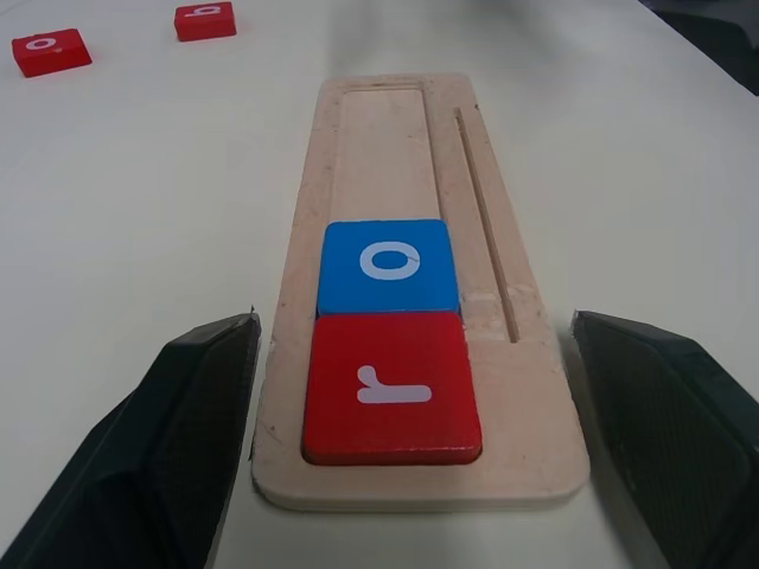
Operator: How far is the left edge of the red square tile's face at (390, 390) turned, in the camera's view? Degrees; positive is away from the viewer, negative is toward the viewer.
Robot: 2
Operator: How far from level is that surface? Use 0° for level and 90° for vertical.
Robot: 4°.
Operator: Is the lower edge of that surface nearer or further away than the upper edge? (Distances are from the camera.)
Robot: Nearer.
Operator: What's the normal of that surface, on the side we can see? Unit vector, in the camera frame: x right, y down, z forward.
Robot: x=-0.04, y=-0.66, z=-0.75
